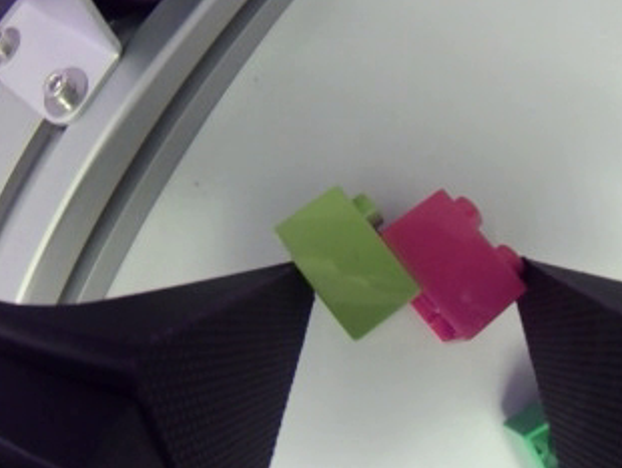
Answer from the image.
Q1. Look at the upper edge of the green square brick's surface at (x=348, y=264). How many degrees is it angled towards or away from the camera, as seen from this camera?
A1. away by 5°

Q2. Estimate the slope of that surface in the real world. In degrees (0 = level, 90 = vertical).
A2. 5°

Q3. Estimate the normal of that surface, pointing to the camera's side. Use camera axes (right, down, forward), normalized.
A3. [-0.18, -0.15, -0.97]

